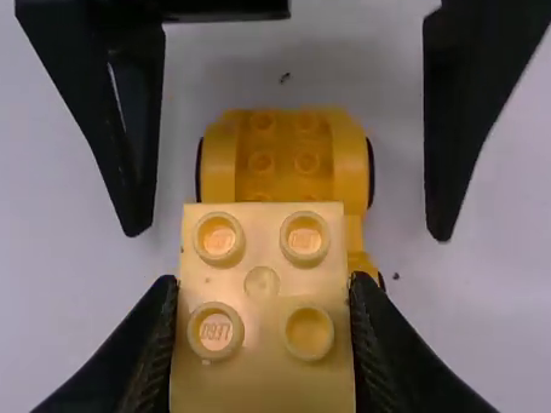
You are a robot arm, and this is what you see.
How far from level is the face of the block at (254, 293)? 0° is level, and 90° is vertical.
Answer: 4°.
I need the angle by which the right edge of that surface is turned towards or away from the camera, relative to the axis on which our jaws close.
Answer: Towards by 1°.
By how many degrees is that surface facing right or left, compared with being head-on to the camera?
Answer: Left by 3°.
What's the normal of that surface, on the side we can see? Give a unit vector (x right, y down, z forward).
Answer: (-0.01, -0.28, -0.96)
